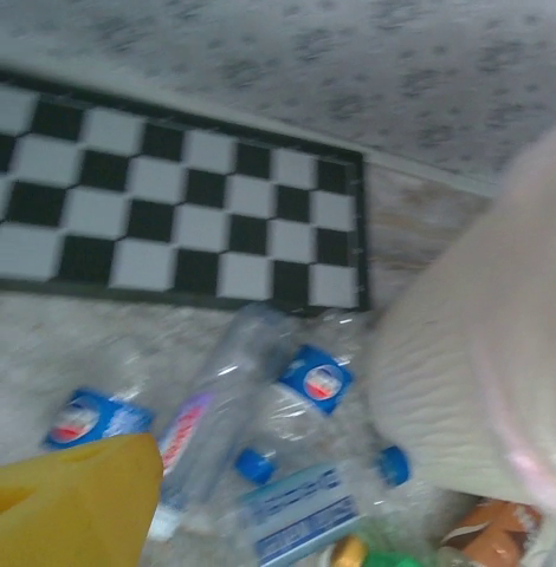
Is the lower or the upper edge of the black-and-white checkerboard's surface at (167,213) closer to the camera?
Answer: The lower edge.
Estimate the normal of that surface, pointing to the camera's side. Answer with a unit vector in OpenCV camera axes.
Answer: x=0.22, y=-0.34, z=-0.91
